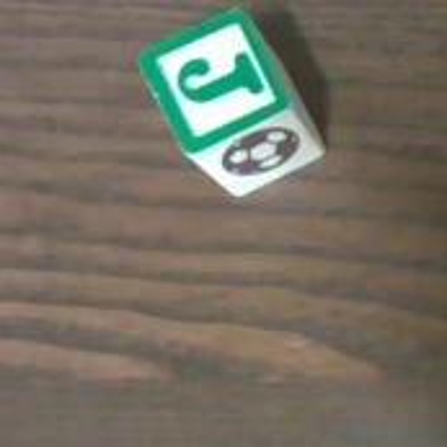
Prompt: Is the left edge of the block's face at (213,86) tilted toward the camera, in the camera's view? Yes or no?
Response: no

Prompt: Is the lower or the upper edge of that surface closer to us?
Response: lower

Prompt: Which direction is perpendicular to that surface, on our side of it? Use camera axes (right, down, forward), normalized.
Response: x=-0.37, y=-0.28, z=-0.89

